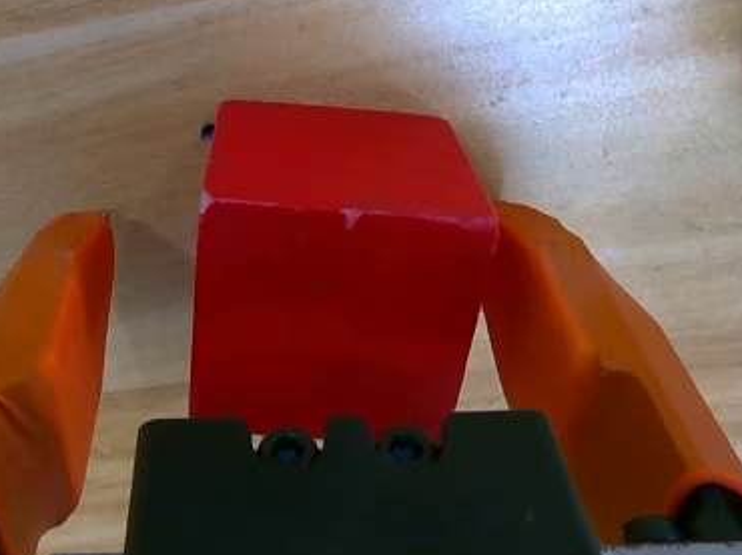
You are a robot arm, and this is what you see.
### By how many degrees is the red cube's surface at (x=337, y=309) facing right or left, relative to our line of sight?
Right by 5°.

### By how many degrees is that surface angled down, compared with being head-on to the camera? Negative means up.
35

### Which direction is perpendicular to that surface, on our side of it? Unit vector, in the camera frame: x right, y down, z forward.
[0.10, 0.54, -0.84]

